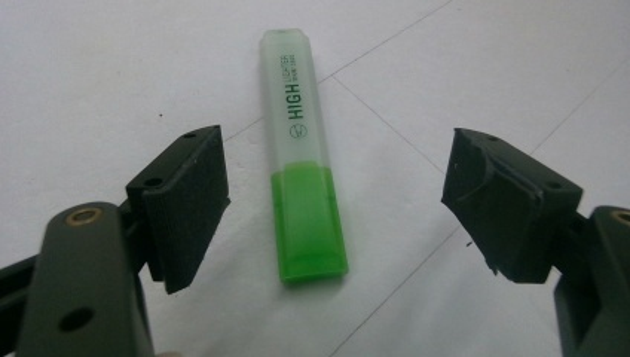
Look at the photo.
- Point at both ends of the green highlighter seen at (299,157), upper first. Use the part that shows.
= (285,28) and (312,279)
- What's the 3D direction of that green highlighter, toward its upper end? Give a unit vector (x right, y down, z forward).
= x=-0.12, y=-0.90, z=0.42
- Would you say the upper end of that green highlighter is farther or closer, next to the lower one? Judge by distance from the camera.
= farther
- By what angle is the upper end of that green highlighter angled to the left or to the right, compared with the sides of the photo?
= 6 deg left
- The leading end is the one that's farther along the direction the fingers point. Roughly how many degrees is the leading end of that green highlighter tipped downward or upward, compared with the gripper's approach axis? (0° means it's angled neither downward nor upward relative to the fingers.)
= 48 deg up
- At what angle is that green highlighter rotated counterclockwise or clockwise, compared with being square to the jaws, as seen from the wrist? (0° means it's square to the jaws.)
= 9 deg CCW
